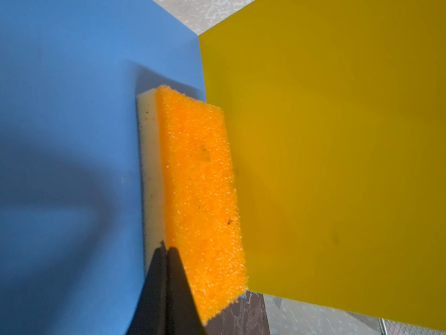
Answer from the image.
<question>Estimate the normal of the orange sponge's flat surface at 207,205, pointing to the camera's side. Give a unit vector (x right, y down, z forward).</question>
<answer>(0.86, -0.14, -0.49)</answer>
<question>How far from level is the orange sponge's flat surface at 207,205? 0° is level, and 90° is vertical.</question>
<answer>0 degrees</answer>
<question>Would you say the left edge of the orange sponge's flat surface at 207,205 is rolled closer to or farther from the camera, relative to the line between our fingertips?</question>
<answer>Closer</answer>
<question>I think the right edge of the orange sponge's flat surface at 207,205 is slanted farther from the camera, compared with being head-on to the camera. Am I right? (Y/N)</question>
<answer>Y</answer>
